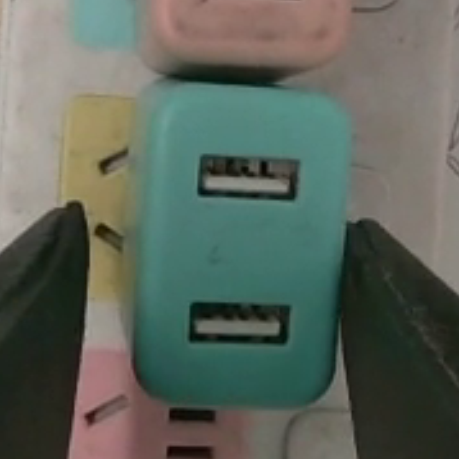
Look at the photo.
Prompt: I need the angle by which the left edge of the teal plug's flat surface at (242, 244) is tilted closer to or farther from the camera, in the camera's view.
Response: 8 deg closer

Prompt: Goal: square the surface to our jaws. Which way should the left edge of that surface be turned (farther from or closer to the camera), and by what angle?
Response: turn it 7 deg farther from the camera

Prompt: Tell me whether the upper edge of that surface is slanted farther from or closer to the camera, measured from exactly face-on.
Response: closer

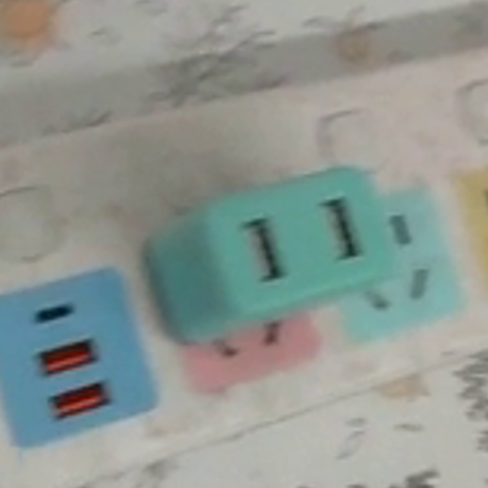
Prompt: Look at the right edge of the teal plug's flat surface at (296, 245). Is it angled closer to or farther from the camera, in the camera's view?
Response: farther

